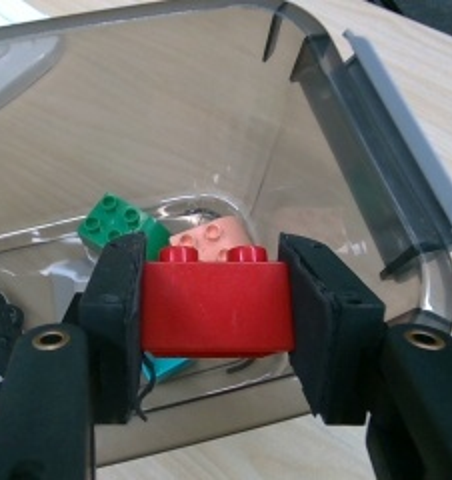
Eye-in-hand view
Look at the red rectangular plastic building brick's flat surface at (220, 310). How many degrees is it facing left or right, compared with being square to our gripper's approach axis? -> 0 degrees.
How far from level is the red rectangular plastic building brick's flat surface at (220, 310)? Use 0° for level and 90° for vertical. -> 6 degrees.
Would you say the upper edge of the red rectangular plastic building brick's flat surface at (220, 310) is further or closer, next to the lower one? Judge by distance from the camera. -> Further.
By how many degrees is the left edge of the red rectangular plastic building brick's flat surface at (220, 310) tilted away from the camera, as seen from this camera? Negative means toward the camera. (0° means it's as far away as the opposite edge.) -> -7
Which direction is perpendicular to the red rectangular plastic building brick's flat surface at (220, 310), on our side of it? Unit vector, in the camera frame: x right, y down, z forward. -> (0.12, -0.35, -0.93)
